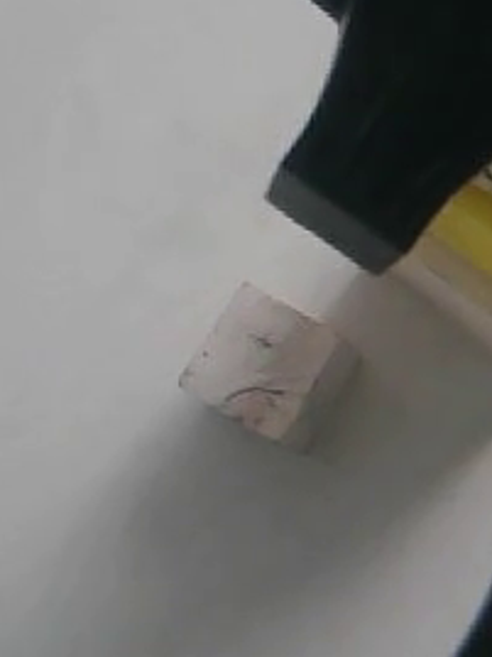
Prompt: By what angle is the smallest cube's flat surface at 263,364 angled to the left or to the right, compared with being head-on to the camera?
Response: Left by 13°

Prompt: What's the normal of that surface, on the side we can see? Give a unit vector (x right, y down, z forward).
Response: (-0.24, -0.20, -0.95)

